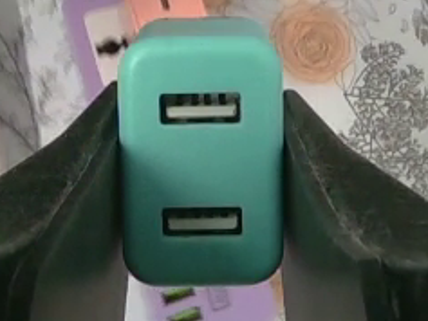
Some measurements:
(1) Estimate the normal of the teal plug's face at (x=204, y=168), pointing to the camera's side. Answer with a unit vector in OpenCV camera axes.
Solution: [0.00, 0.25, -0.97]
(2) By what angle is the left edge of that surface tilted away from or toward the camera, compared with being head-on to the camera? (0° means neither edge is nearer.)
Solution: 1° away
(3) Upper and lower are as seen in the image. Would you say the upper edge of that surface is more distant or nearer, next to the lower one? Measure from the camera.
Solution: nearer
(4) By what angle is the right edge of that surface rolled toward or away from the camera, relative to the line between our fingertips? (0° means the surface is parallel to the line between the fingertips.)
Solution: 0°
